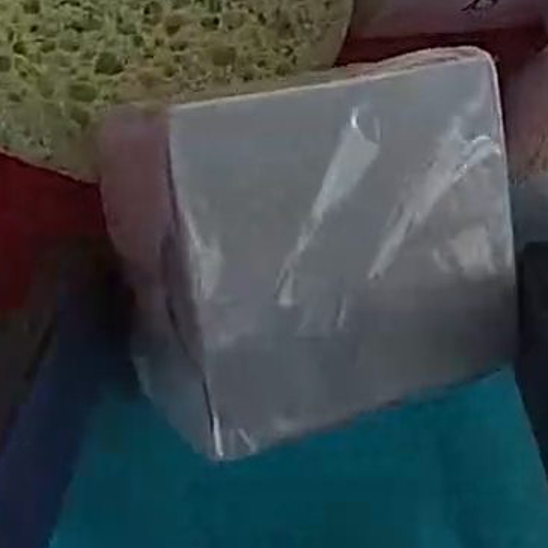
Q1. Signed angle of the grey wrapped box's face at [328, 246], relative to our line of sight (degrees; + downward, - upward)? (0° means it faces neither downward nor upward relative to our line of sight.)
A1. 6

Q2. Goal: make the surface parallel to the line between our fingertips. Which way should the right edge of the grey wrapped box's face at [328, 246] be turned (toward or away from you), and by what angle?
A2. turn it toward me by 20°

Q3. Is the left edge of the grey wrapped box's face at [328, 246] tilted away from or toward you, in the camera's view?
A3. toward me

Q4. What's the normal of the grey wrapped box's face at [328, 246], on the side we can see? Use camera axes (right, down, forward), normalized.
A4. [0.32, 0.13, -0.94]

